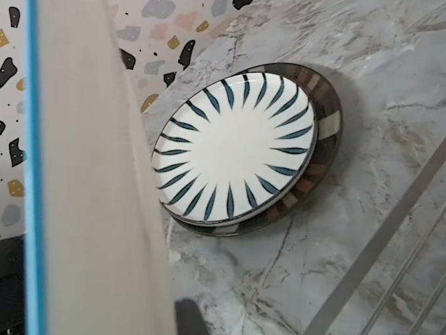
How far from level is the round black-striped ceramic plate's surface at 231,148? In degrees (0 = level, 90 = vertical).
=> 6 deg.
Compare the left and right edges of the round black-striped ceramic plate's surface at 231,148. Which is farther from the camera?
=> The left edge.
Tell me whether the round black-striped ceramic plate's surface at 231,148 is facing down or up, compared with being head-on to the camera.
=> Up.
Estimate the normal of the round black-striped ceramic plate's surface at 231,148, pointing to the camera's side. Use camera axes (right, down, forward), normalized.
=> x=-0.37, y=-0.58, z=-0.73
